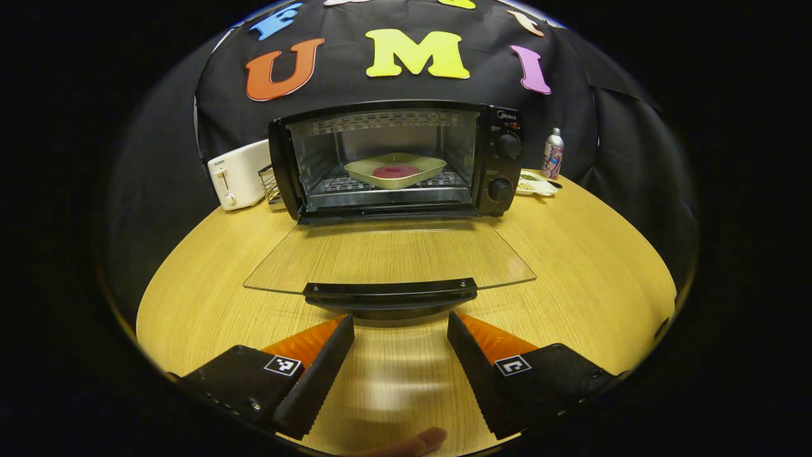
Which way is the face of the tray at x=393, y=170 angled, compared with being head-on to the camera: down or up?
Up
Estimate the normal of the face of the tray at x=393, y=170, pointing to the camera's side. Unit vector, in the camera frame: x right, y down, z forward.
[-0.03, -0.74, -0.67]
